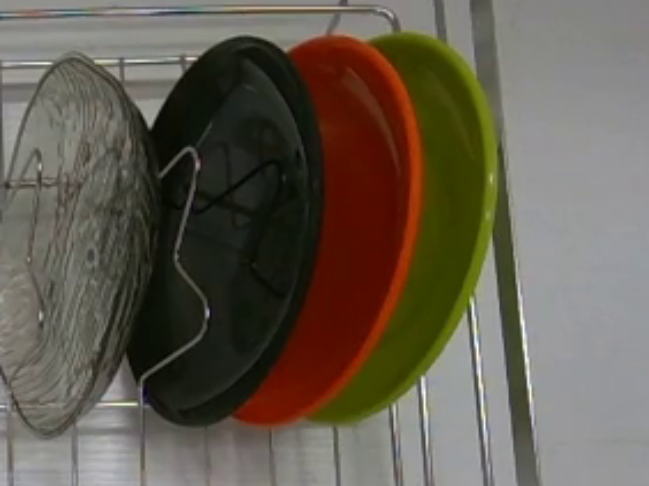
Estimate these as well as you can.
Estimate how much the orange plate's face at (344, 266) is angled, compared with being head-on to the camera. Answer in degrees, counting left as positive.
50

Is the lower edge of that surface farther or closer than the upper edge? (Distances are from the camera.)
Closer

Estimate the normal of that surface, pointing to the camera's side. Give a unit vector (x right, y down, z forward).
(-0.76, -0.22, -0.61)

